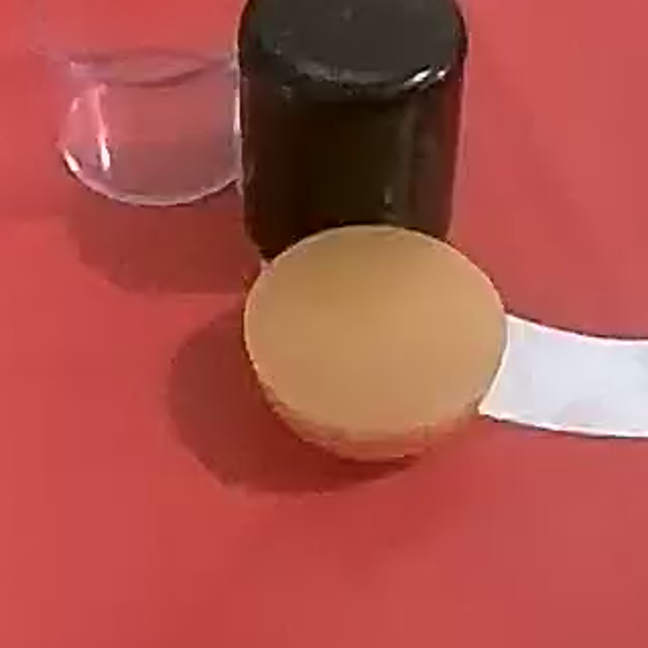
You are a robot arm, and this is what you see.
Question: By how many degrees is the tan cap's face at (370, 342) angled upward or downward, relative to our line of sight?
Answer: 33° up

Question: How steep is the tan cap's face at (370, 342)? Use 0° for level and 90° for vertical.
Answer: 4°

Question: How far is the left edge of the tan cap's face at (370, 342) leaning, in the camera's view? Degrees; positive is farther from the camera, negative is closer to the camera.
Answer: -6

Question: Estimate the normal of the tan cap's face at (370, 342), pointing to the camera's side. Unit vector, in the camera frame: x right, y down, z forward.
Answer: x=0.05, y=-0.55, z=-0.83

